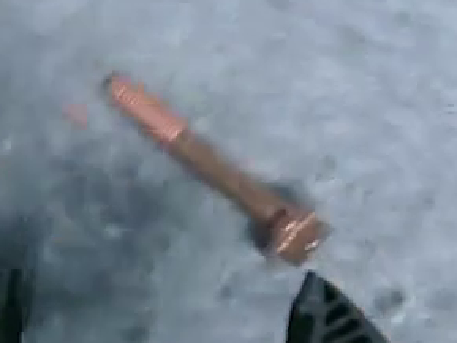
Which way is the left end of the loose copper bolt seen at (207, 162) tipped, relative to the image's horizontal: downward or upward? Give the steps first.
Ends: left (105, 80); right (317, 249)
Result: upward
